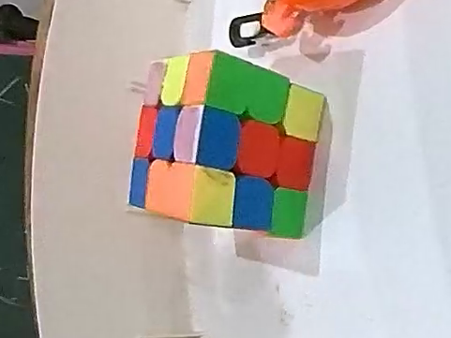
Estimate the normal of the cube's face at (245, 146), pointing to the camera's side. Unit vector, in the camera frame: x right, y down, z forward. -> [0.50, 0.08, -0.86]
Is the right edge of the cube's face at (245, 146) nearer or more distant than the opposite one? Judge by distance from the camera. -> More distant.
